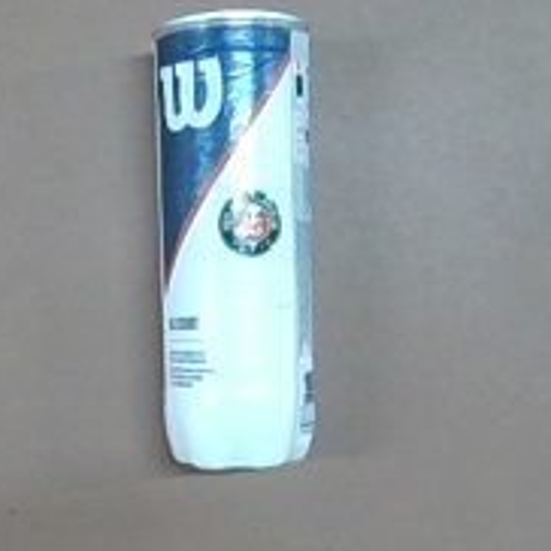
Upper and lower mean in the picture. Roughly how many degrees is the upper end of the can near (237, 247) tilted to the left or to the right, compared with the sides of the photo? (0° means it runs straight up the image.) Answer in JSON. {"direction": "left", "degrees": 1}
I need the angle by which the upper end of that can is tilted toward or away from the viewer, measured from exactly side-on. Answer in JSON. {"direction": "away", "degrees": 2}
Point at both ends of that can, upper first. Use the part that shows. (231, 10) and (243, 468)
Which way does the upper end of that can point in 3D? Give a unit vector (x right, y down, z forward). (-0.03, -1.00, 0.02)
